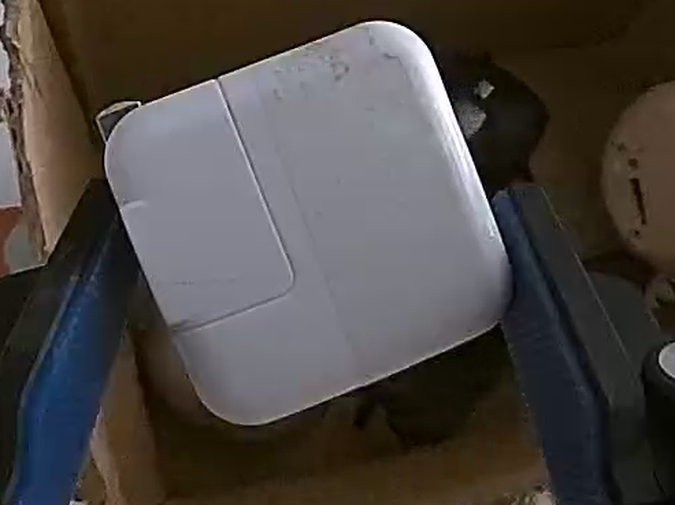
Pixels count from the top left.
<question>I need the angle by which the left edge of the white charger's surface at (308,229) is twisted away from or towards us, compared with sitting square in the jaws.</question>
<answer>3 deg towards us.</answer>
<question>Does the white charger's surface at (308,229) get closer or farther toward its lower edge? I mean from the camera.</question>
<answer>Farther.</answer>
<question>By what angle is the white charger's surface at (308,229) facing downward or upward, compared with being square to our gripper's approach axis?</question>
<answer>22 deg upward.</answer>
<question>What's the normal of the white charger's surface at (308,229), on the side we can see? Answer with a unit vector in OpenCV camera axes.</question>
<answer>(0.09, 0.19, -0.98)</answer>
